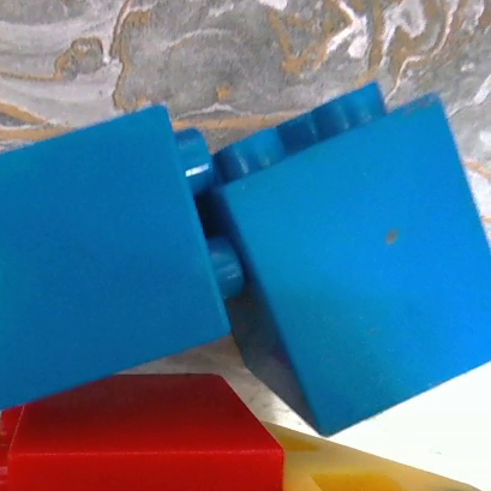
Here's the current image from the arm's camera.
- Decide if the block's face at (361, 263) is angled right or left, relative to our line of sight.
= Right
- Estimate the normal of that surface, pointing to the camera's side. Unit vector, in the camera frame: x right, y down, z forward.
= x=0.32, y=0.05, z=-0.95
